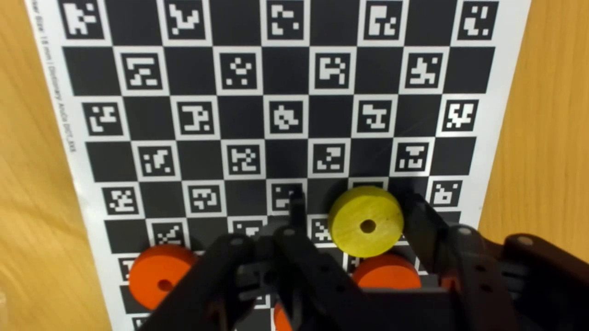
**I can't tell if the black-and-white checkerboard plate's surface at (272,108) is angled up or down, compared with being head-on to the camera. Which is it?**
Down

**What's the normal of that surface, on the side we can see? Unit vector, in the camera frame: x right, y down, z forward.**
x=0.05, y=0.36, z=-0.93

